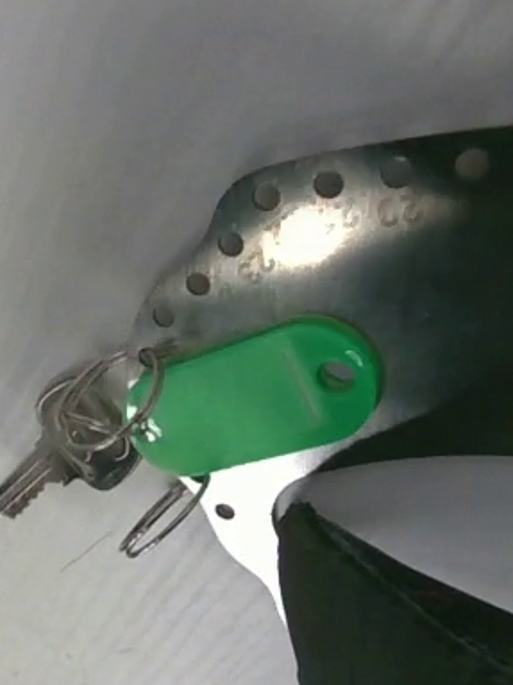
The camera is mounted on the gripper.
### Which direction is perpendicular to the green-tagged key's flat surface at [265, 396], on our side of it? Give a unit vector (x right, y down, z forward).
x=-0.31, y=0.39, z=-0.86

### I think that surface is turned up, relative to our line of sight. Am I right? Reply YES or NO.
NO

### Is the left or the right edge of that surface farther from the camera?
left

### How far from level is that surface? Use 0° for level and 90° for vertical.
1°

